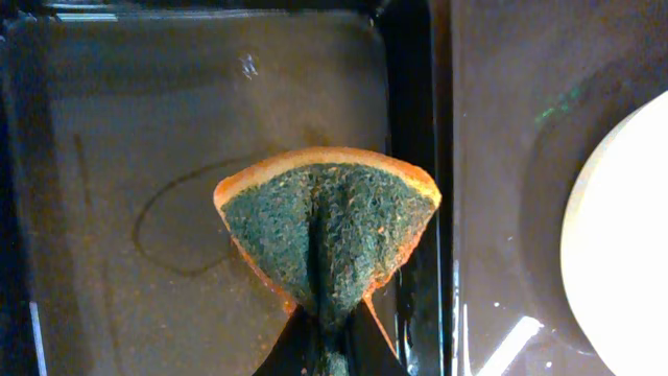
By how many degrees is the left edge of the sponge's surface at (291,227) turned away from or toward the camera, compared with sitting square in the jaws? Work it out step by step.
Normal (right, down, forward): [0.01, -0.05, -1.00]
Line between the fingertips: [1.00, 0.01, 0.00]
Result: 1 degree toward
